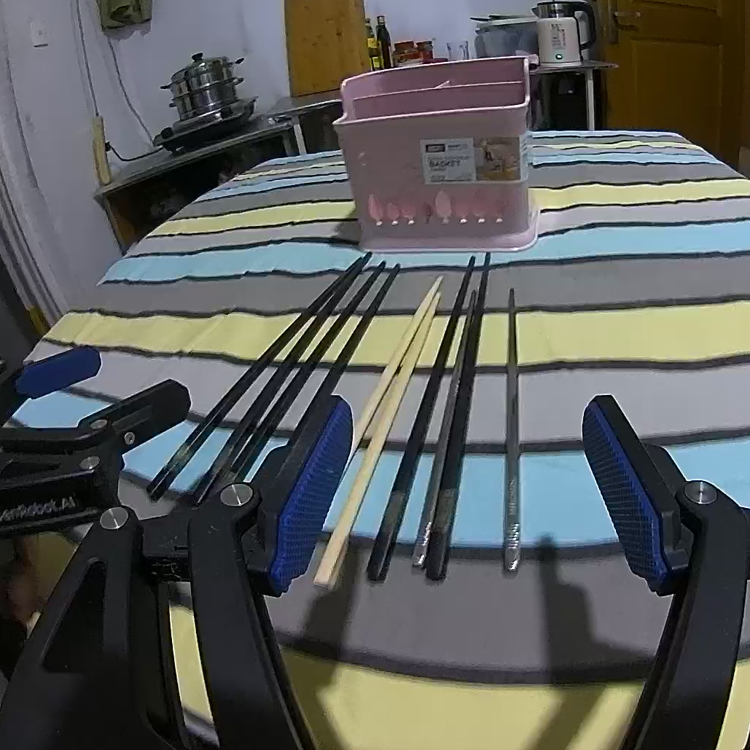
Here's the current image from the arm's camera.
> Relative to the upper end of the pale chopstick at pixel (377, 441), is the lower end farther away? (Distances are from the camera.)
no
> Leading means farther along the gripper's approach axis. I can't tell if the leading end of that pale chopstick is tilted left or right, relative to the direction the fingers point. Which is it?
right
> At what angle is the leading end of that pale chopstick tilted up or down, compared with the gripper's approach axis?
up by 20°
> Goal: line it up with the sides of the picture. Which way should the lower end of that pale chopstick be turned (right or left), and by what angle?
turn it right by 22°
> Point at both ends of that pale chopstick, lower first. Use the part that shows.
(320, 587) and (437, 294)
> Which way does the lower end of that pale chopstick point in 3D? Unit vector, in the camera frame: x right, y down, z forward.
x=-0.33, y=0.70, z=-0.63
